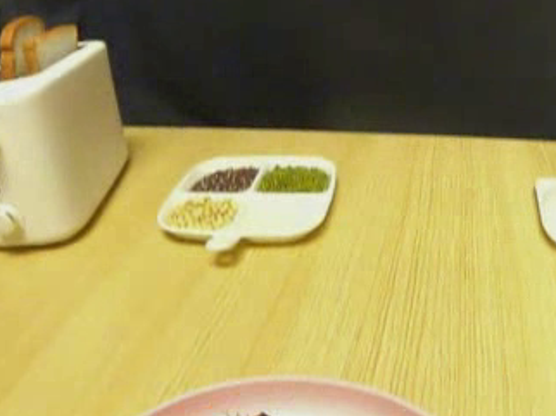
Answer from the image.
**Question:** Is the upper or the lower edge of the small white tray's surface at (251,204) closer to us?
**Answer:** lower

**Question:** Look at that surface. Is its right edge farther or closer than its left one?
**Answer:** closer

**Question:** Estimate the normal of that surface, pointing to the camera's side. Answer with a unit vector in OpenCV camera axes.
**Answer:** x=-0.12, y=-0.84, z=-0.53

